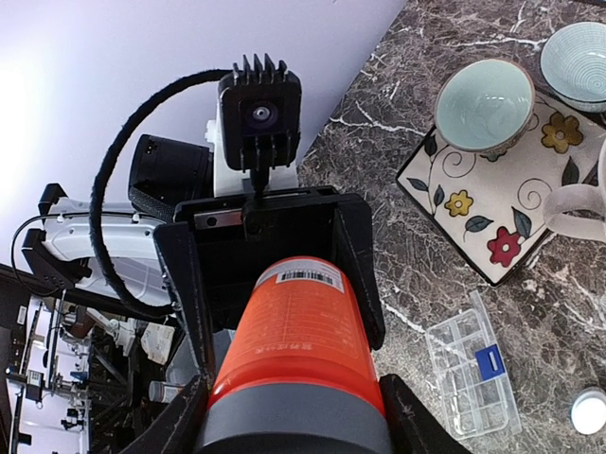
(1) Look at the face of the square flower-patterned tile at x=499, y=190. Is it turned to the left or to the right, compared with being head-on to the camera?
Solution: left
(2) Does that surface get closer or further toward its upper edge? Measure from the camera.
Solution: further
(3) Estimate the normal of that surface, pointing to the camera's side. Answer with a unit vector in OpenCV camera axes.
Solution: (-0.75, -0.31, -0.59)
